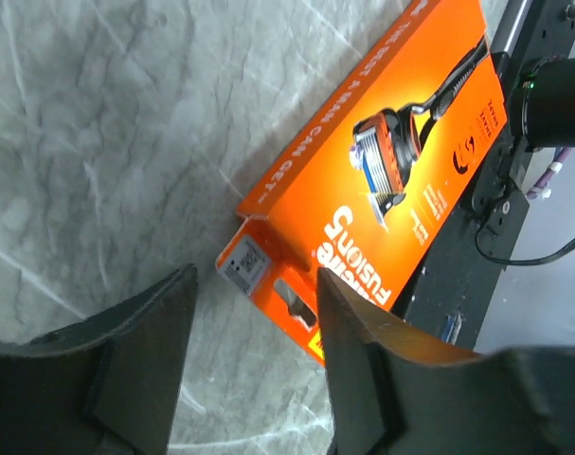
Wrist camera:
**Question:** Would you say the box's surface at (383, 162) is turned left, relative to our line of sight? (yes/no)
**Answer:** No

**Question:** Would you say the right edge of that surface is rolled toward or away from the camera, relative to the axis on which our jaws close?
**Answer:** Away

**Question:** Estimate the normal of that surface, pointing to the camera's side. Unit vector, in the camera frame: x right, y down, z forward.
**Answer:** x=0.61, y=0.16, z=-0.78

